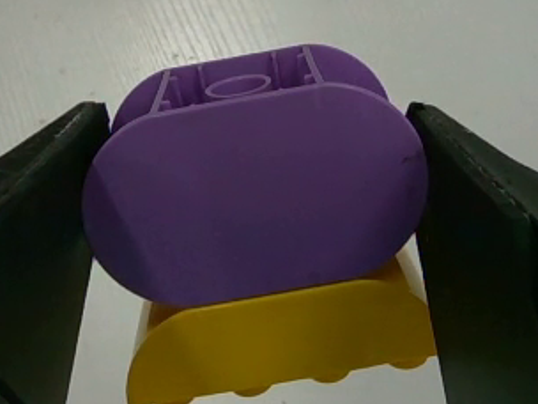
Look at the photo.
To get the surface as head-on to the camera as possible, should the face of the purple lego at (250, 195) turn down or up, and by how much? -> Turn it up by 27 deg
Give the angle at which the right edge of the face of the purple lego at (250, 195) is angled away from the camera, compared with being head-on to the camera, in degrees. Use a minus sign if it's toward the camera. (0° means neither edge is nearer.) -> 2
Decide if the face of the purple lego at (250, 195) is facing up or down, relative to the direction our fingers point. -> Up
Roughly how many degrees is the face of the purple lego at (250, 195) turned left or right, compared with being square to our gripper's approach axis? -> Right by 4 deg
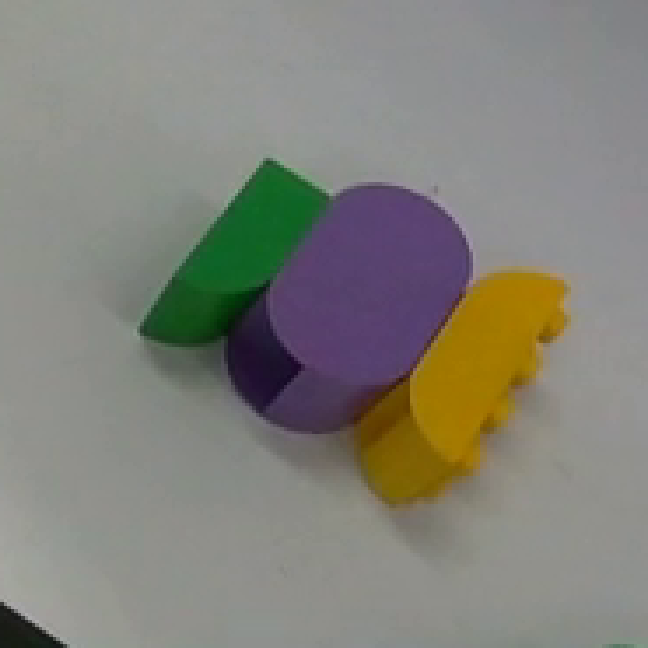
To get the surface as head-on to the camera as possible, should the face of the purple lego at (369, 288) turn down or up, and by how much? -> Turn it down by 30 deg
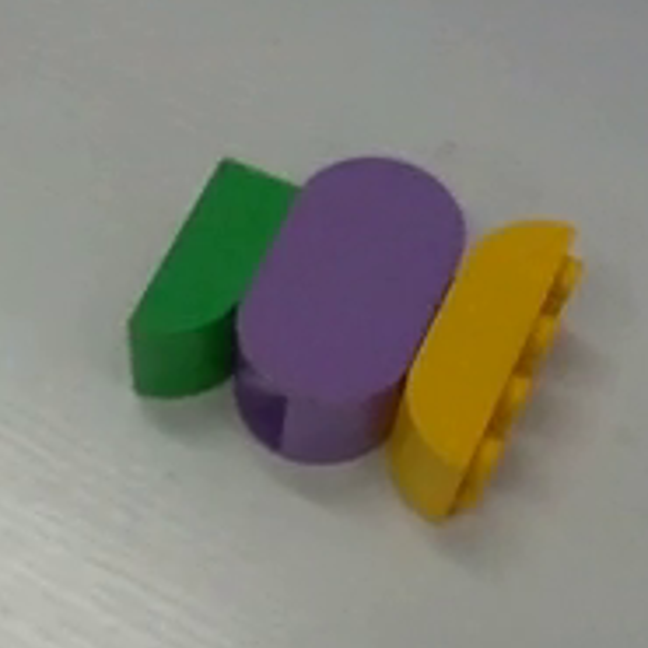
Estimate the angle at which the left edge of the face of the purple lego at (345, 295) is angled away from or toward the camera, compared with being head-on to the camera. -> Toward by 6 deg
